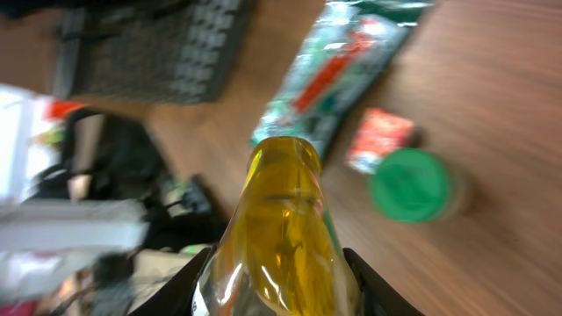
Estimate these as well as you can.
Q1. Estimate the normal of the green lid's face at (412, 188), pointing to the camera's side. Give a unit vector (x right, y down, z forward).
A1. (-0.68, -0.12, -0.72)

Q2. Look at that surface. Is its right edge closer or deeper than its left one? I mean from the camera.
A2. closer

